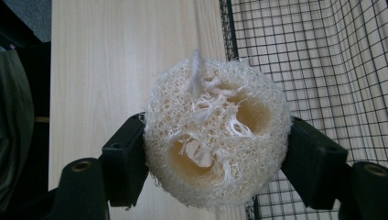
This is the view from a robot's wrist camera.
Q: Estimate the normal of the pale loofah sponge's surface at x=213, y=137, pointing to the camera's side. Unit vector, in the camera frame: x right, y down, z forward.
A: [0.00, 0.10, -1.00]
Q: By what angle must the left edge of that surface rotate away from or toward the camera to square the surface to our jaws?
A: 0°
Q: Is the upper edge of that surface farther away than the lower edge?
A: no
